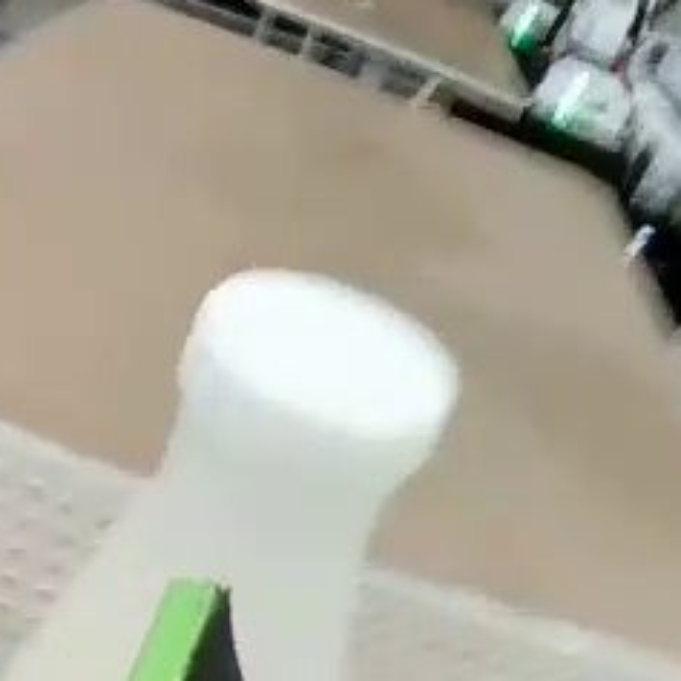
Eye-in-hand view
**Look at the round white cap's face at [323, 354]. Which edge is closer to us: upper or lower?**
the lower edge

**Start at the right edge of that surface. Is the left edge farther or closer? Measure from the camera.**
closer

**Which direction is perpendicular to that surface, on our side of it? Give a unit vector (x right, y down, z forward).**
(0.32, -0.79, -0.52)

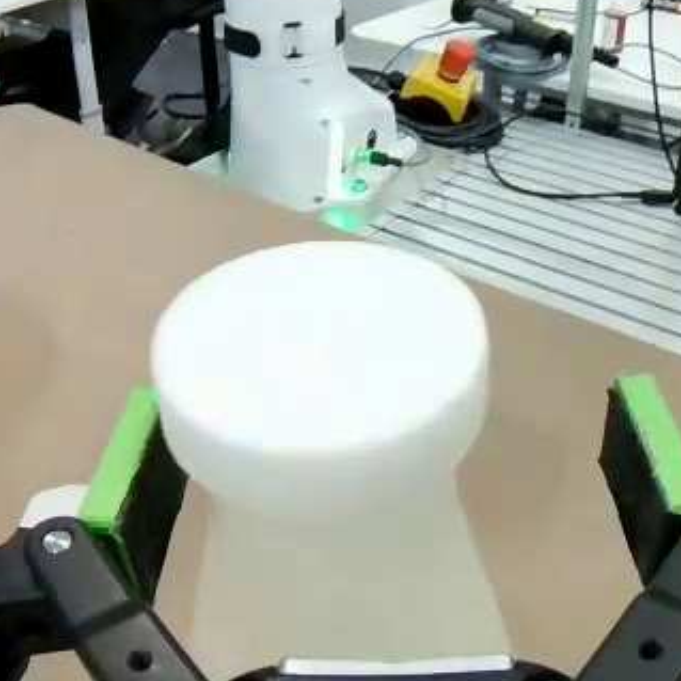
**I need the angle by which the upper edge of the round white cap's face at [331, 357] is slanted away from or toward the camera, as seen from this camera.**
away from the camera by 51 degrees

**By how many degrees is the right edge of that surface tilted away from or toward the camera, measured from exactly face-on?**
toward the camera by 6 degrees

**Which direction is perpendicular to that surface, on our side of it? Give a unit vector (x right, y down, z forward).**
(-0.06, -0.78, -0.62)

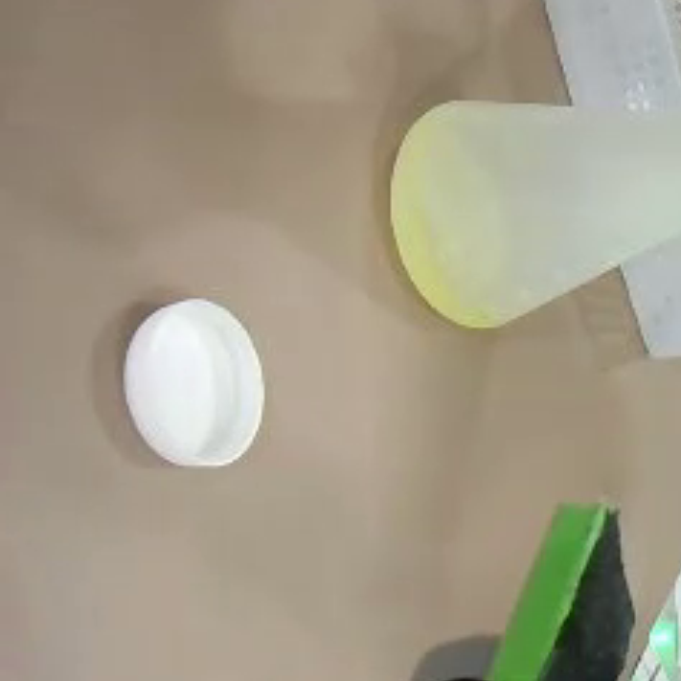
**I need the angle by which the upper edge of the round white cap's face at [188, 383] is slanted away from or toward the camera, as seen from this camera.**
away from the camera by 5 degrees

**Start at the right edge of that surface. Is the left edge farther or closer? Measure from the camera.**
closer

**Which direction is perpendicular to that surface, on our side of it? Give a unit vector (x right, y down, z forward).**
(0.70, -0.11, -0.71)

